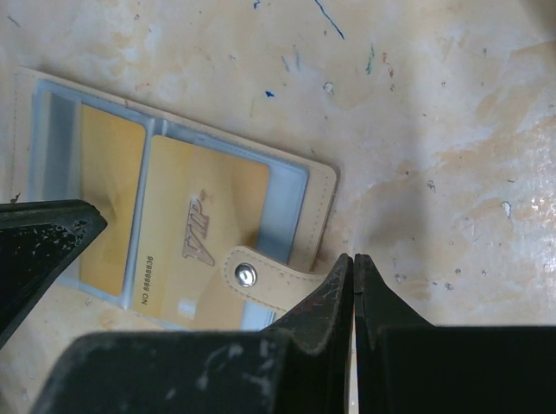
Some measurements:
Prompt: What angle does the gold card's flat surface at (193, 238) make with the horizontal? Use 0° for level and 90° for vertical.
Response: 0°.

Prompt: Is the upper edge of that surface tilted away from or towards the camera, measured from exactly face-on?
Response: Towards.

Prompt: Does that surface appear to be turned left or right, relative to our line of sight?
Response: Left.

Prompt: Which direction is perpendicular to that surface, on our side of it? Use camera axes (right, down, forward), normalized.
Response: x=-0.41, y=0.18, z=-0.89

